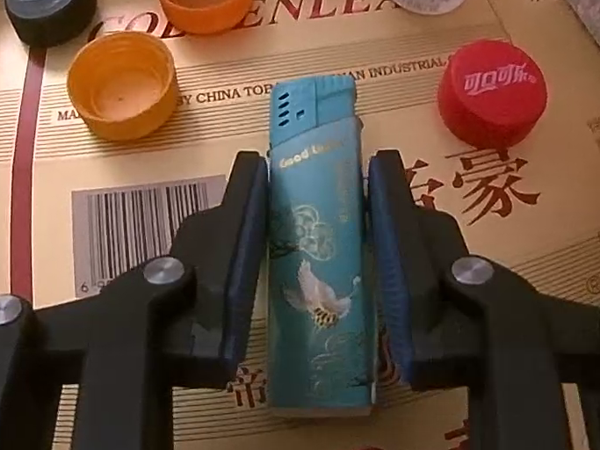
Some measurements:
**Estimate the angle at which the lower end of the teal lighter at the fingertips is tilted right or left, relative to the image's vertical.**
1° right

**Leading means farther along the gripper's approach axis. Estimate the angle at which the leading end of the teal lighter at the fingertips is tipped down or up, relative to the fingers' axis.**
37° up

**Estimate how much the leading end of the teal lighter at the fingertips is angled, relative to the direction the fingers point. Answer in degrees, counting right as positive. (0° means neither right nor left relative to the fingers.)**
-2

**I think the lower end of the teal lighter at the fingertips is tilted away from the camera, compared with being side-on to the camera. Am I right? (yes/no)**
no

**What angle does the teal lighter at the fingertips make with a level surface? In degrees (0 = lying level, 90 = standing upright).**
3°

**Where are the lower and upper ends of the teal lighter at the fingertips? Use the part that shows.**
(322, 415) and (314, 76)

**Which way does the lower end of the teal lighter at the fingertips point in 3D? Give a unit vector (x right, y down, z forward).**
x=0.01, y=0.96, z=-0.29

